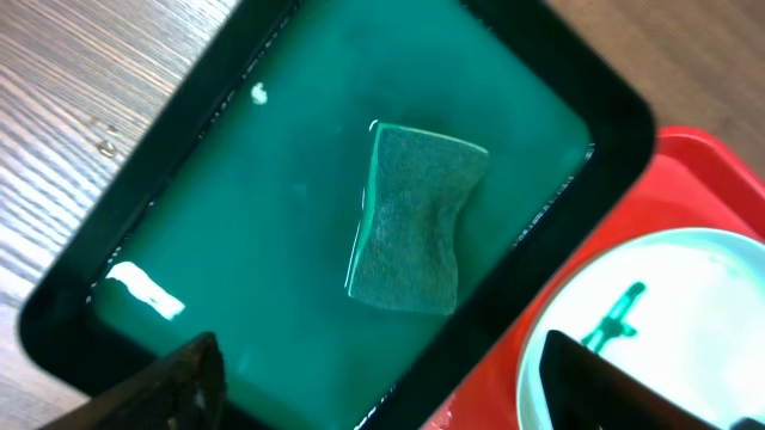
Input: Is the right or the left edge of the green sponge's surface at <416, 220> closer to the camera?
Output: Left
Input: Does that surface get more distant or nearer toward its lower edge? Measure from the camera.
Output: More distant
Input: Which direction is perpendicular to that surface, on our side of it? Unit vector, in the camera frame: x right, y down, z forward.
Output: x=0.07, y=0.16, z=-0.98
